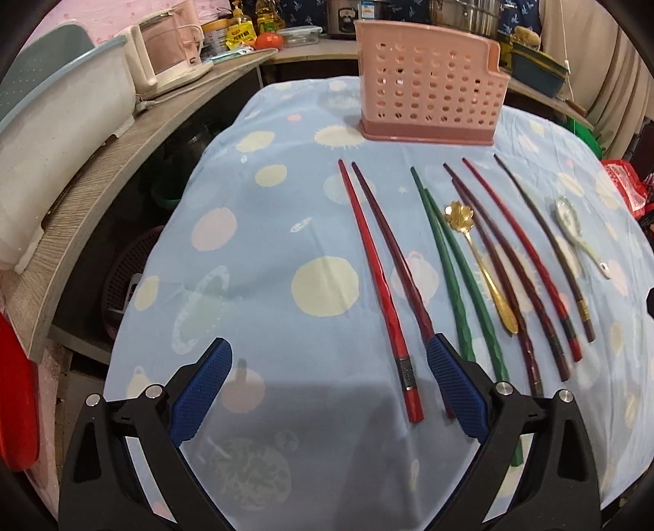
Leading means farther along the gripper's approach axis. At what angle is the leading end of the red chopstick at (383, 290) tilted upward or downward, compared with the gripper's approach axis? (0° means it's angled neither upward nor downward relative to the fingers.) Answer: upward by 41°
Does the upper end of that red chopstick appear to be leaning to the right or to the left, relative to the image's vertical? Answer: to the left
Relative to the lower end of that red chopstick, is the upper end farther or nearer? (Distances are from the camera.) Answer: farther
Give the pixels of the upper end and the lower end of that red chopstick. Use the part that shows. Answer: (339, 160) and (417, 423)
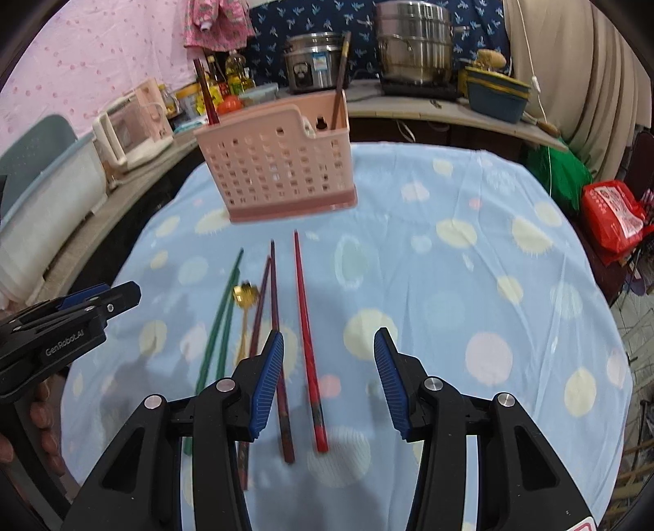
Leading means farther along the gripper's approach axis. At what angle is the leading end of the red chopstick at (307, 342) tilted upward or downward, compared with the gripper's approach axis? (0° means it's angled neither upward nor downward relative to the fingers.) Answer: upward by 34°
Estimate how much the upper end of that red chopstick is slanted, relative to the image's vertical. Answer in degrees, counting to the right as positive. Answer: -7
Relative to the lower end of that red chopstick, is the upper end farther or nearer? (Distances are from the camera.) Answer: farther
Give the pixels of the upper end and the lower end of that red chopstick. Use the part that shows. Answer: (295, 230) and (323, 452)
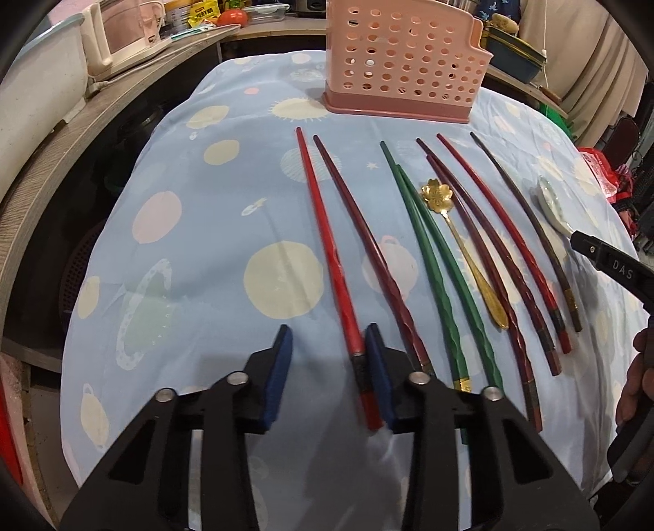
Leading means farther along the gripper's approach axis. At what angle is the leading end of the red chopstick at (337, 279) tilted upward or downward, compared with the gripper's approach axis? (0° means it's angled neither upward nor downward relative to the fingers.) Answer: upward by 47°
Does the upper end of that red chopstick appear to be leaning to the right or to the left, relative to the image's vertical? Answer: to the left
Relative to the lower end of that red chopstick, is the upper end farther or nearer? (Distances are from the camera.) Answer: farther
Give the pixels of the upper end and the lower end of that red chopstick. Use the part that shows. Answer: (297, 127) and (376, 430)
